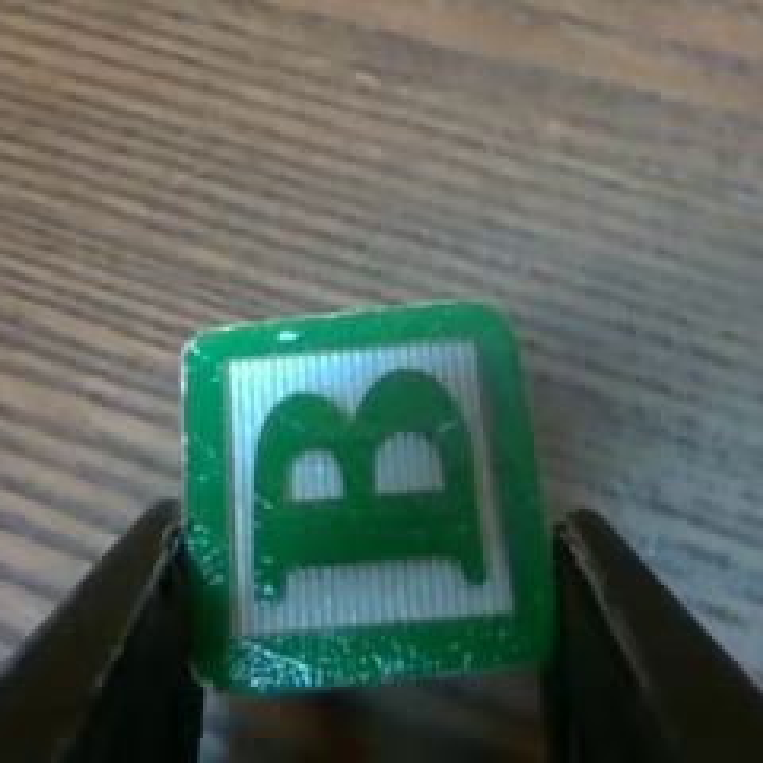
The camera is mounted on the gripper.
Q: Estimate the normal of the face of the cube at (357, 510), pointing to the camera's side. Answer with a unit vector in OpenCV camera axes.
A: (-0.06, -0.19, -0.98)
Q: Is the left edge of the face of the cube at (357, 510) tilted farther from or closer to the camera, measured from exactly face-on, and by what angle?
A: farther by 4 degrees
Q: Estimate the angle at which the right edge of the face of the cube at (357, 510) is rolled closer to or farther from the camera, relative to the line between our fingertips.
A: closer by 4 degrees
